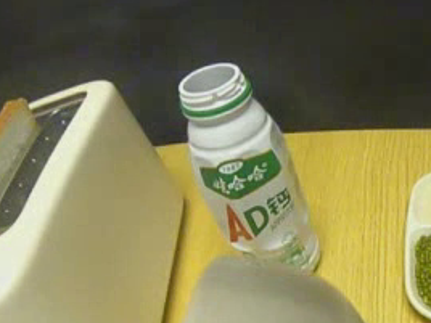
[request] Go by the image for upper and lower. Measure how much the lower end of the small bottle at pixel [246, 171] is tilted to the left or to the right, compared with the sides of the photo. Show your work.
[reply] Ends: lower [292, 276]; upper [205, 66]
Result: to the right by 22°
